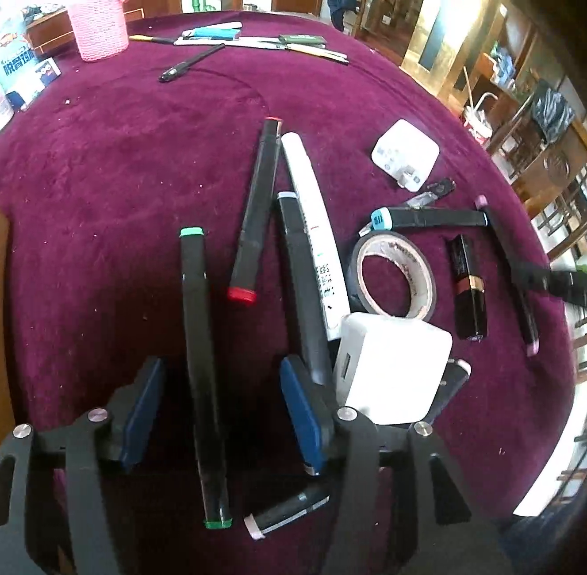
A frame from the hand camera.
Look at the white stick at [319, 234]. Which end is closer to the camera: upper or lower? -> The lower end
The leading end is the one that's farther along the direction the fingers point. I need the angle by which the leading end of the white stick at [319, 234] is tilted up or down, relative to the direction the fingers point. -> Up by 53°
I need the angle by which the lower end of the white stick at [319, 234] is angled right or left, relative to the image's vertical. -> Right by 14°
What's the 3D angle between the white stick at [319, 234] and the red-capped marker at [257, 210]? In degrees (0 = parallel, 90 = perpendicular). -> 15°
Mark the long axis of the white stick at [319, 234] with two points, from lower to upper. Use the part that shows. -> [340, 339] and [288, 133]
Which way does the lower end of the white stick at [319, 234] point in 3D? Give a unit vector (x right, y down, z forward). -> (0.14, 0.92, -0.36)
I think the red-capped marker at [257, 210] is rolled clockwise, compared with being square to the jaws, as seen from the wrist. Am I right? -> Yes
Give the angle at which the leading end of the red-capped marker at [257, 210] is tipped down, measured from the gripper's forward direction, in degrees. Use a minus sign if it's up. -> -54
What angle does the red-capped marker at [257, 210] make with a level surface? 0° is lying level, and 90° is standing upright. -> 1°
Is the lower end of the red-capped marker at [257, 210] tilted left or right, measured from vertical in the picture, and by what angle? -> Left by 11°
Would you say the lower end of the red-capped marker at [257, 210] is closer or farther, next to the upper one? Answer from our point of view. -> Closer
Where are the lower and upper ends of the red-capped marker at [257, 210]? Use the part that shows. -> [239, 302] and [274, 117]
